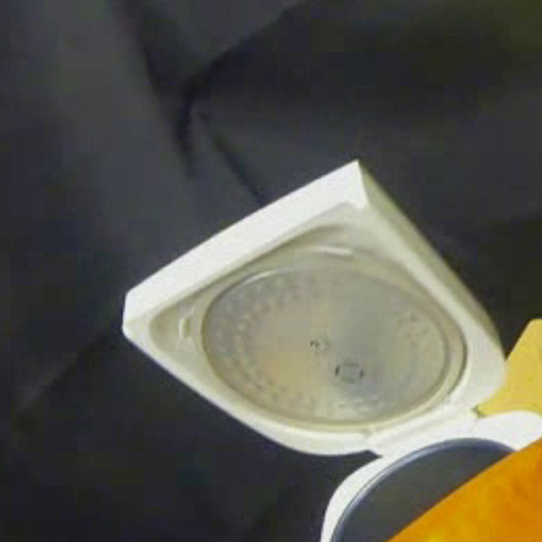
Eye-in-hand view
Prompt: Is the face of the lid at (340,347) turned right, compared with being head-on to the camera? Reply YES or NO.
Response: NO

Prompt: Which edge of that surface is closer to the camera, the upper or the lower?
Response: Upper

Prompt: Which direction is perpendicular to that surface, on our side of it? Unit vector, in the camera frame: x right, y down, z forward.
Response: (-0.23, 0.64, -0.74)

